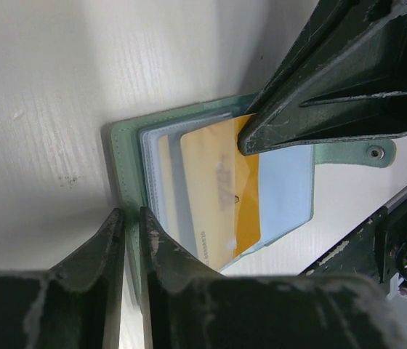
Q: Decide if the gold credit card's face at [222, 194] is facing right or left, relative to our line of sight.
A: right
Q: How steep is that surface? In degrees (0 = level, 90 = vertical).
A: 1 degree
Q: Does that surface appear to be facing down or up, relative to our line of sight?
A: down
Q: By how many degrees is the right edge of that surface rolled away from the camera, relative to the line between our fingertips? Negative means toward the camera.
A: 31
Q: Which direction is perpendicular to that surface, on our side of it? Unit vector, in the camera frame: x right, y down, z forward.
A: [0.68, 0.19, -0.70]
